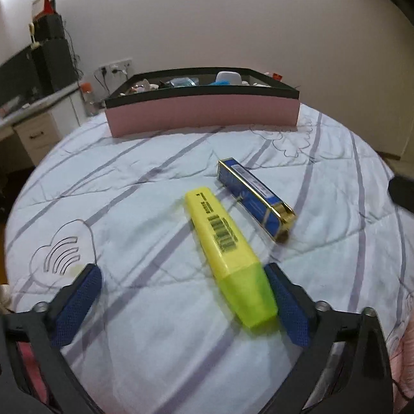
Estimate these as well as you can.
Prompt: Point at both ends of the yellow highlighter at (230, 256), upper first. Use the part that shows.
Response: (194, 189) and (263, 323)

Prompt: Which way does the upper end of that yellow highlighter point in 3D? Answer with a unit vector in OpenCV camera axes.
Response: [-0.38, -0.67, 0.64]

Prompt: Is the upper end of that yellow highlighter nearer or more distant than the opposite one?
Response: more distant

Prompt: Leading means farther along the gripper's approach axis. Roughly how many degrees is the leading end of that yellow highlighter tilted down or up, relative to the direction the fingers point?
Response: 29 deg up

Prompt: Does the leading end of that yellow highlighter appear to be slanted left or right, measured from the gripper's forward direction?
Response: left

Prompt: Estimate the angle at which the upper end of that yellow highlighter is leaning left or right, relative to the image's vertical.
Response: 27 deg left

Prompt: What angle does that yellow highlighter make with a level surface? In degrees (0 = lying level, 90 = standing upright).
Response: 0 deg

